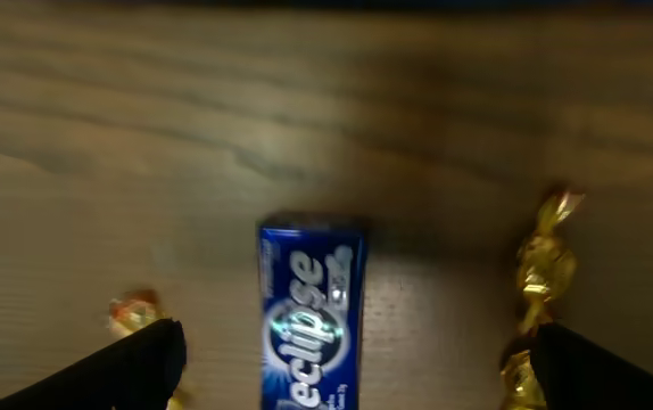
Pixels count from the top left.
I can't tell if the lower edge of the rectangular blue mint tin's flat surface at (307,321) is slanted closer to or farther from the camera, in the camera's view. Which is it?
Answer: Farther from the camera
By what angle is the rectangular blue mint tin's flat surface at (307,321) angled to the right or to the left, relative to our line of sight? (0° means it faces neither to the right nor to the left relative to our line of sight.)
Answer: To the left by 10°
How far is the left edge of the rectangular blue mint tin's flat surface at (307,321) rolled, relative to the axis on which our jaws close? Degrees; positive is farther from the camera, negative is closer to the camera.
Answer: 1
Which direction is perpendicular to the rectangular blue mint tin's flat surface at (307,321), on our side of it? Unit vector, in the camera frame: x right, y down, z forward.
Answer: [-0.12, 0.19, -0.97]
